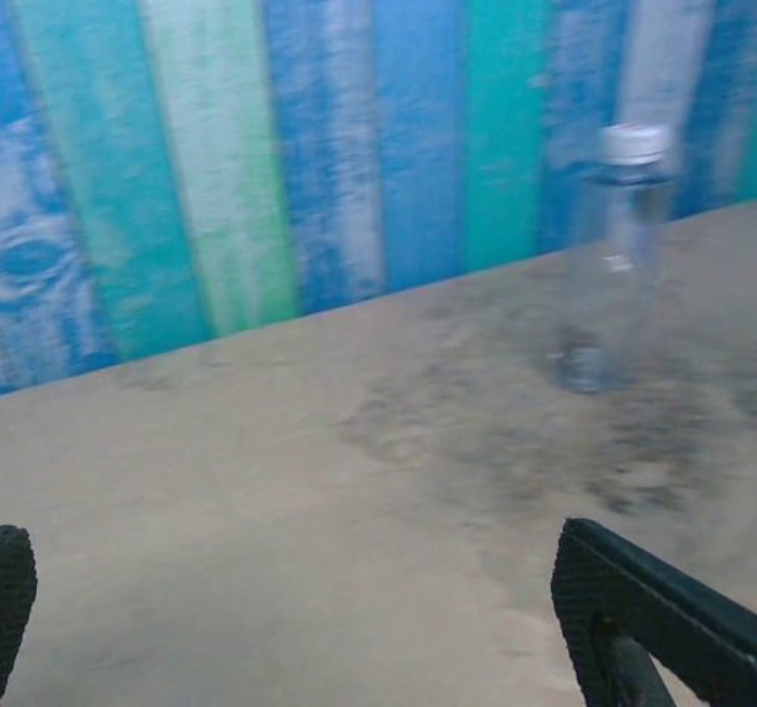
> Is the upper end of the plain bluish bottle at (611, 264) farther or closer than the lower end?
closer
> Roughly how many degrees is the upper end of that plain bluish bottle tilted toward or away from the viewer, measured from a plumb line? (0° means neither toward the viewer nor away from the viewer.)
away from the viewer by 2 degrees
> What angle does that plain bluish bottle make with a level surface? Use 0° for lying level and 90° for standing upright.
88 degrees
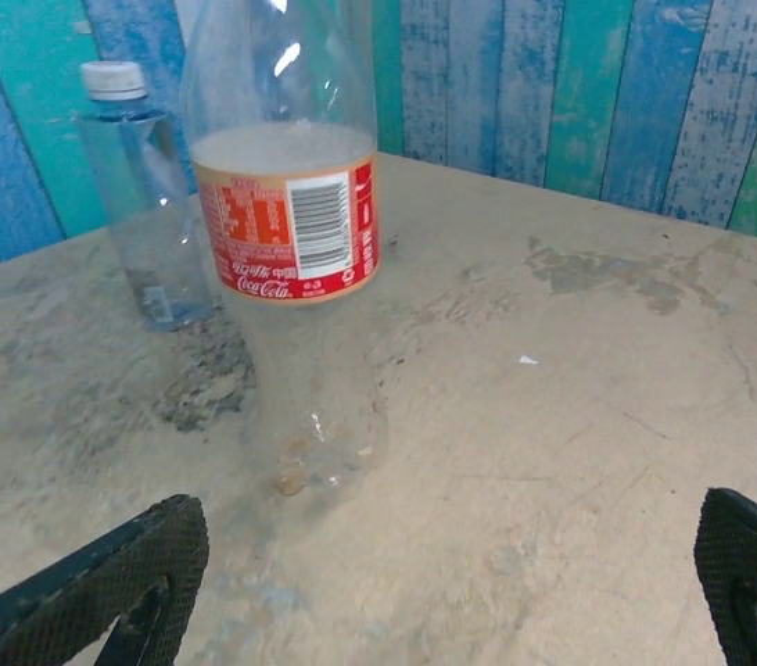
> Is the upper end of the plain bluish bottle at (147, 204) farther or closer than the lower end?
closer
